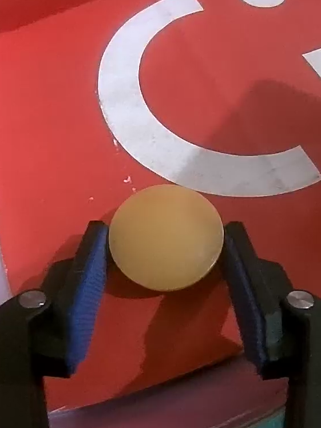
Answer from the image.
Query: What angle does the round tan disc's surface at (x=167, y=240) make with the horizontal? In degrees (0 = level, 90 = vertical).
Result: 6°.
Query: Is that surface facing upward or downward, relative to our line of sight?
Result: Upward.
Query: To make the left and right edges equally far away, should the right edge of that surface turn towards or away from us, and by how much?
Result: Turn it 4° towards us.
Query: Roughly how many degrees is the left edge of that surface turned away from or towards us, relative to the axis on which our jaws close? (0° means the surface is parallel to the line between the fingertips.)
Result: 2° towards us.
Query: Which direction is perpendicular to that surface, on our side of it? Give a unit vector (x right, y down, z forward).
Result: [0.04, -0.38, -0.92]
